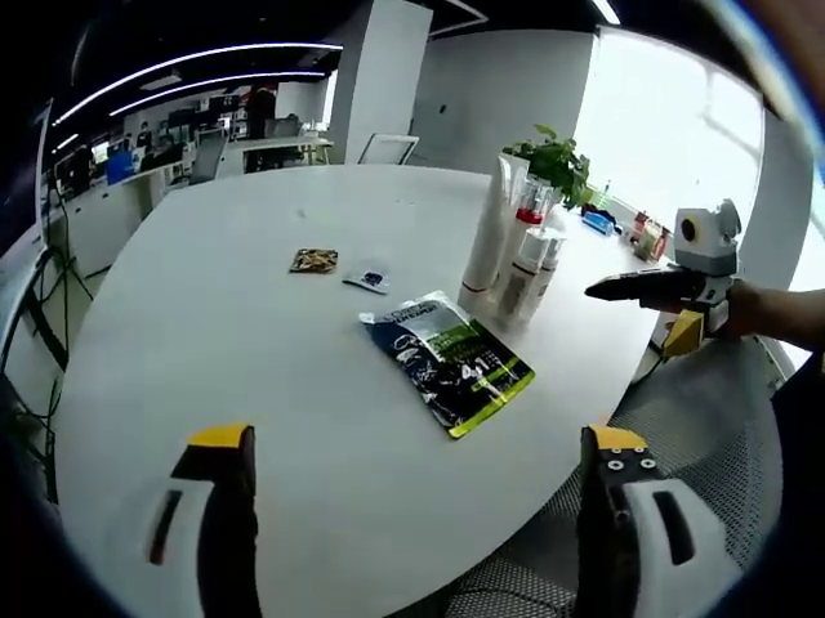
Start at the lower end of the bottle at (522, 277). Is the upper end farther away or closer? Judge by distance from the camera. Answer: Closer.
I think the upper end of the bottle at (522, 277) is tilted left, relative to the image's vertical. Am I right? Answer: No.
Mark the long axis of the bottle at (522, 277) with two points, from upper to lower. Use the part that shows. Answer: (539, 228) and (502, 325)
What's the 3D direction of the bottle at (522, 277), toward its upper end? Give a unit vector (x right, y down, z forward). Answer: [0.15, -0.81, -0.57]
